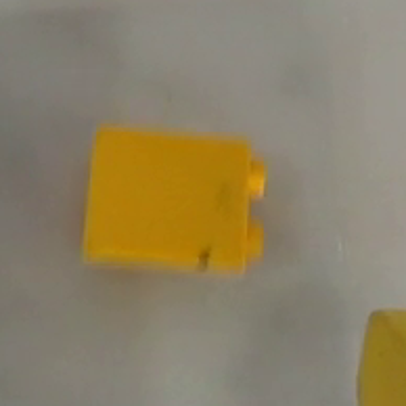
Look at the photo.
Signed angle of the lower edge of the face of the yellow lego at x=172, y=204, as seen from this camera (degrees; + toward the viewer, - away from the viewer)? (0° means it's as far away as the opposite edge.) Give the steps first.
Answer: Normal (right, down, forward): x=0.16, y=-0.08, z=-0.98
Result: 5
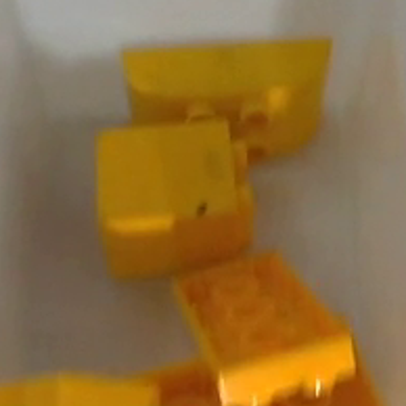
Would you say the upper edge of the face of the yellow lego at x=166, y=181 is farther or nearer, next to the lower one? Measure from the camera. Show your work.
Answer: Normal (right, down, forward): x=-0.03, y=-0.53, z=-0.85
Result: Farther.
